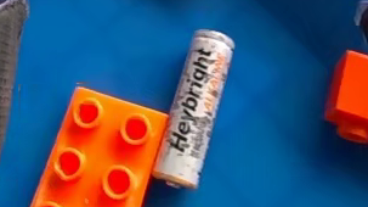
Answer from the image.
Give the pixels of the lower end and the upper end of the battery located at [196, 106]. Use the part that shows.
[173, 185] and [218, 31]
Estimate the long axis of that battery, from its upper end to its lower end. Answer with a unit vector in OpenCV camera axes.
(-0.30, 0.94, -0.18)
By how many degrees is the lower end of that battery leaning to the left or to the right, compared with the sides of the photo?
16° left.
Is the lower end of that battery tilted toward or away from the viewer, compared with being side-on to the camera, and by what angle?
11° toward.
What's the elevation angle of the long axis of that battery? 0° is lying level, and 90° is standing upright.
2°.
